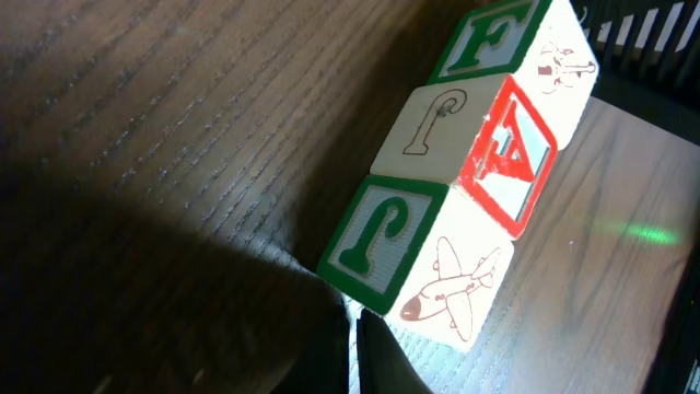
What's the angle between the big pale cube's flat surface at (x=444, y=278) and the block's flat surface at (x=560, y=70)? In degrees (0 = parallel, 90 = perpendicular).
1°.

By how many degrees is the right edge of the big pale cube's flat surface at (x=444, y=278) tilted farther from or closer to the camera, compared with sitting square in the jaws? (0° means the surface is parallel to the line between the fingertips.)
34° farther.

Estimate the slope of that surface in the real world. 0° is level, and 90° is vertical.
1°.

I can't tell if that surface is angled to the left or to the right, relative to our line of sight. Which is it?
Right.

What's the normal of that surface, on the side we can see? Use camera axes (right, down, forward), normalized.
x=0.55, y=0.14, z=-0.83

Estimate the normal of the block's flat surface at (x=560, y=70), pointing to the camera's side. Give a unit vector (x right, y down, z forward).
x=0.54, y=0.16, z=-0.83

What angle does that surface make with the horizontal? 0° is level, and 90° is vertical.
2°.

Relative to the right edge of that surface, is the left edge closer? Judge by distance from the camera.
Yes.

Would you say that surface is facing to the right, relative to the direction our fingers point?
Yes.

